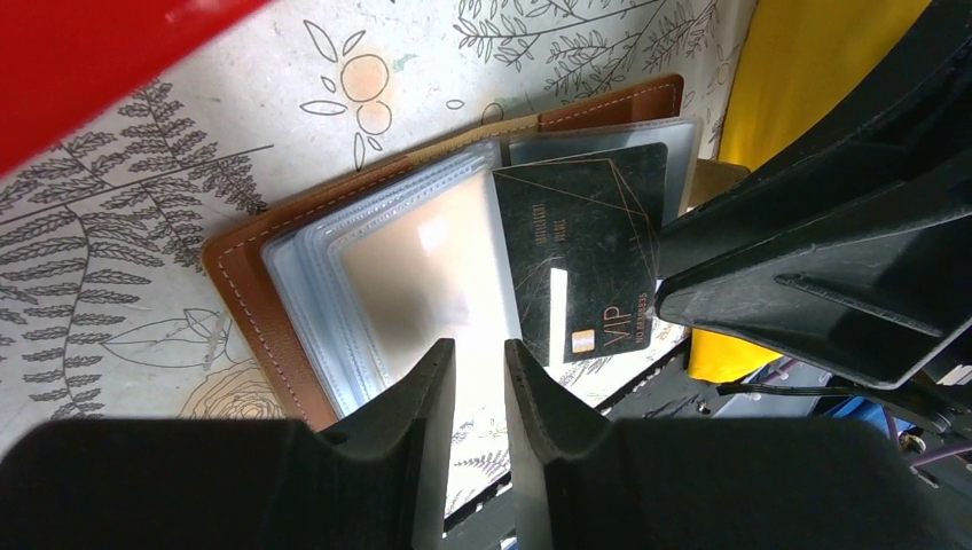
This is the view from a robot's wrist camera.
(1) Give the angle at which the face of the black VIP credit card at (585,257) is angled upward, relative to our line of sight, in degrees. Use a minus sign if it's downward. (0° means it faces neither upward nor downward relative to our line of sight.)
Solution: -31
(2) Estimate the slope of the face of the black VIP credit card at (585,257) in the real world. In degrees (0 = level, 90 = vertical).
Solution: 27 deg
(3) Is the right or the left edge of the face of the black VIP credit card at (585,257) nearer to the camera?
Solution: the left edge
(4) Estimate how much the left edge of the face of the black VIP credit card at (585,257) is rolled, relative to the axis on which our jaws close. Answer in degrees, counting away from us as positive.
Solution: -11
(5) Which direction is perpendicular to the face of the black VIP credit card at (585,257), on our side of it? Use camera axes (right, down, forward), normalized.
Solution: (0.19, 0.52, -0.83)
